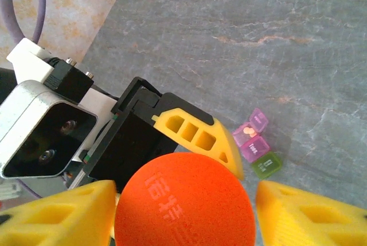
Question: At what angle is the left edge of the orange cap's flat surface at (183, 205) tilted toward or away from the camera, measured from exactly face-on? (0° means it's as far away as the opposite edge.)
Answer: 3° away from the camera

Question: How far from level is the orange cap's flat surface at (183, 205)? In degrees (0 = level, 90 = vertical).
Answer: 29°

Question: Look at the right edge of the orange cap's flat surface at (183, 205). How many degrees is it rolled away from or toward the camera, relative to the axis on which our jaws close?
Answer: 3° toward the camera

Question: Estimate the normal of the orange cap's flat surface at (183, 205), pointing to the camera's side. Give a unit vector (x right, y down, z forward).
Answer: x=-0.06, y=-0.18, z=-0.98

